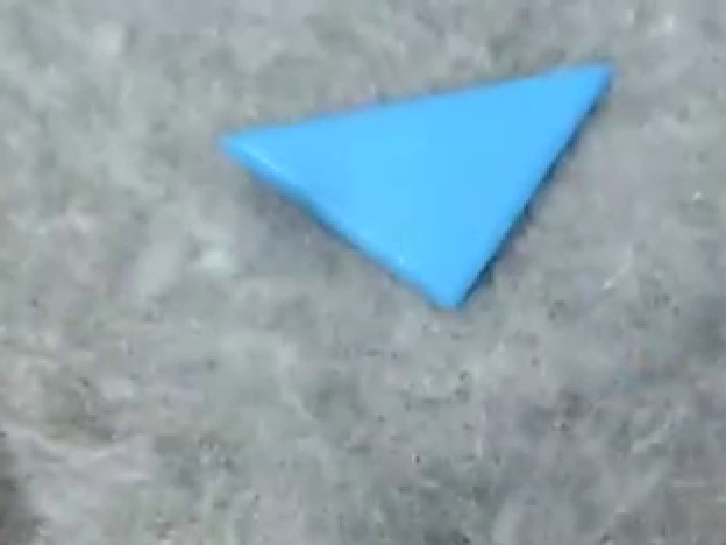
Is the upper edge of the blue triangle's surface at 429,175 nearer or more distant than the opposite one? more distant
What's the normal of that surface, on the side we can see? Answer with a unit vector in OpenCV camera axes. (-0.03, -0.14, -0.99)
